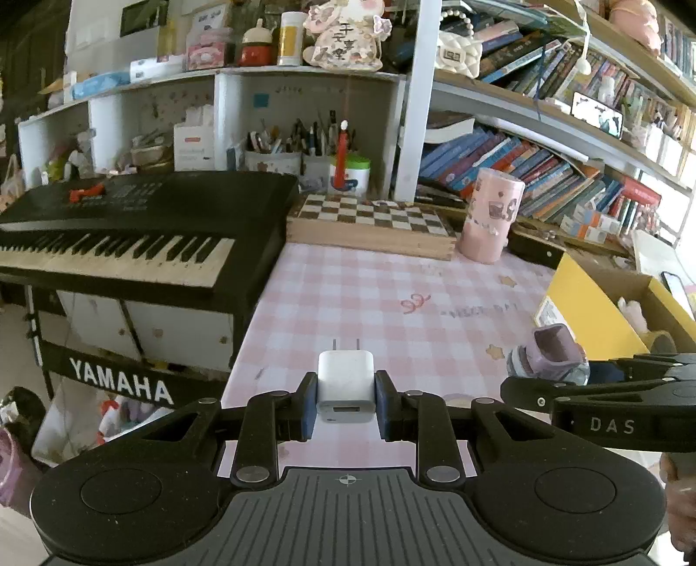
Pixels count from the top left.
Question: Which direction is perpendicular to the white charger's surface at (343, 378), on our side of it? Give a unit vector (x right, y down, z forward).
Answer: [-0.05, -0.77, -0.64]

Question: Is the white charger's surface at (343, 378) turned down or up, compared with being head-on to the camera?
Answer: up

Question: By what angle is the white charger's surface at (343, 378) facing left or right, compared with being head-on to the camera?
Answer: left by 4°

